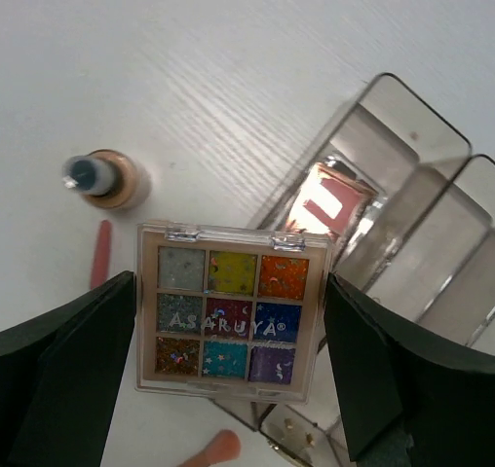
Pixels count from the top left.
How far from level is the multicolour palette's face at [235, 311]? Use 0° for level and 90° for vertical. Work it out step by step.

Normal (right, down, forward): (0.02, 0.26, -0.97)
Up: (0.07, 0.08, -0.99)
Result: 11 degrees

